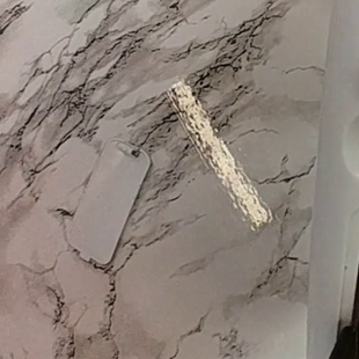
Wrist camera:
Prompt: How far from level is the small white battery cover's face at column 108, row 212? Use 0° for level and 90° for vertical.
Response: 4 deg

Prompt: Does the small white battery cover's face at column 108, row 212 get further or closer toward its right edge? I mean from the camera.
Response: closer

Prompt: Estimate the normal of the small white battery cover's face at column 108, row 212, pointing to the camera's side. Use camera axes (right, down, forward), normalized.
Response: (-0.16, -0.16, -0.97)

